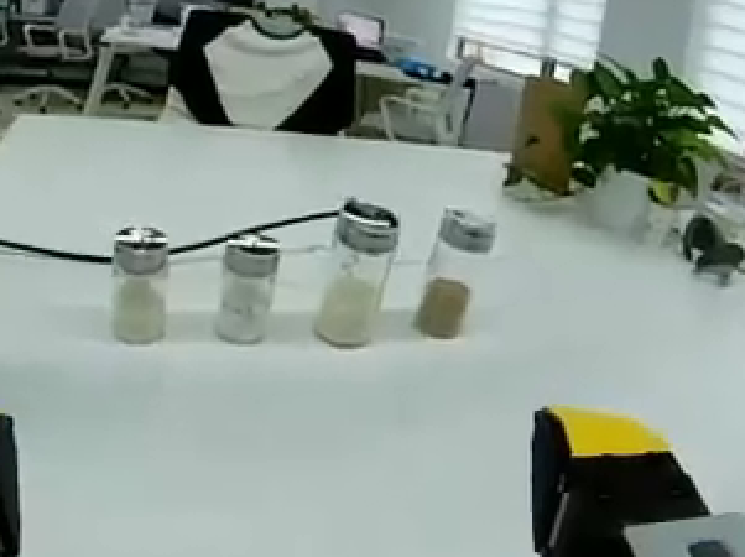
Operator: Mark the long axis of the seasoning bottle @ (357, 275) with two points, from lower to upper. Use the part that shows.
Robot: (341, 346) and (373, 203)
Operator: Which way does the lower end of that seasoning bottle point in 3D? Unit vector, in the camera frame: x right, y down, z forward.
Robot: [-0.20, 0.87, 0.44]
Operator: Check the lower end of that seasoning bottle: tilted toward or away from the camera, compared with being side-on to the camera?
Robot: away
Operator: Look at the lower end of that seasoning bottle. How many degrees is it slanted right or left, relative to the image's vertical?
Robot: left by 13°
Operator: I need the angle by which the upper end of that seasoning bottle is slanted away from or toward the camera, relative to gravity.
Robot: away by 1°
